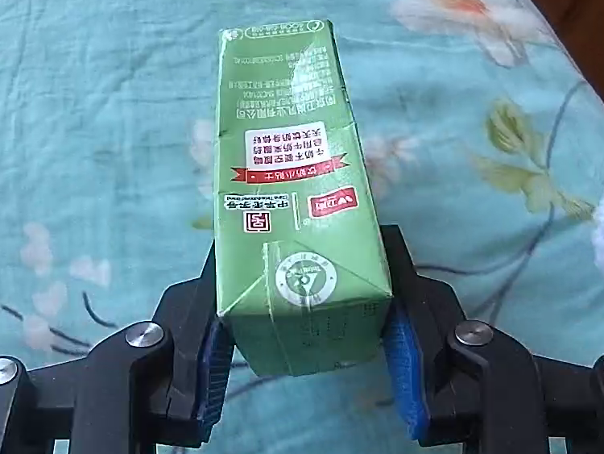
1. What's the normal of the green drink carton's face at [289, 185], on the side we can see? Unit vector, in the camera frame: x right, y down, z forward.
(-0.09, -0.49, -0.87)
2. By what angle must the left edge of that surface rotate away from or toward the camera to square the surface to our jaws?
Turn it 5° toward the camera.
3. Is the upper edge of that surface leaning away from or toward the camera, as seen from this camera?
Away from the camera.
